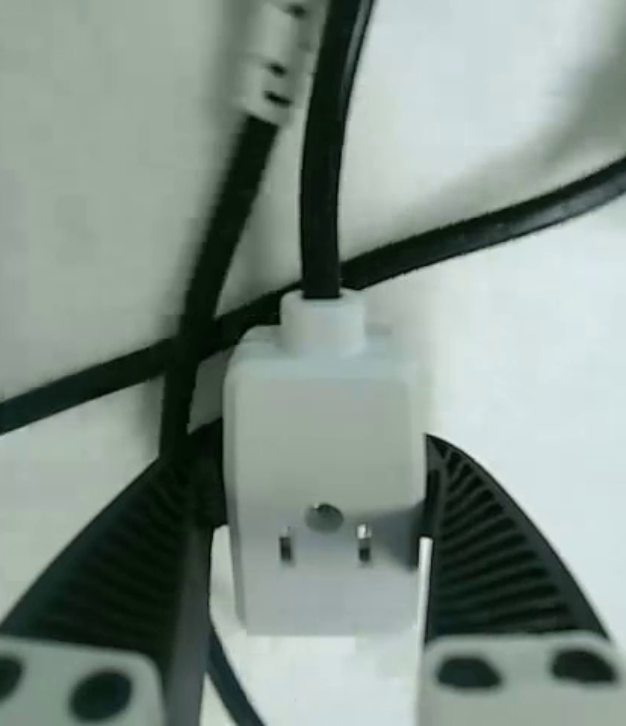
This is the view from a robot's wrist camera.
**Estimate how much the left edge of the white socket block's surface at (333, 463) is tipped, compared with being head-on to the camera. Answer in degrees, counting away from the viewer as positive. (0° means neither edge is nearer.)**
1

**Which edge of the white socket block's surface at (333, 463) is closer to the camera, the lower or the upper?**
upper

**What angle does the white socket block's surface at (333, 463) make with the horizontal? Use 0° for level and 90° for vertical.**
7 degrees

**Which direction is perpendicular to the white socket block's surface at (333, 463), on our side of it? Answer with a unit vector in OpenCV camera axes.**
[-0.04, 0.40, -0.91]

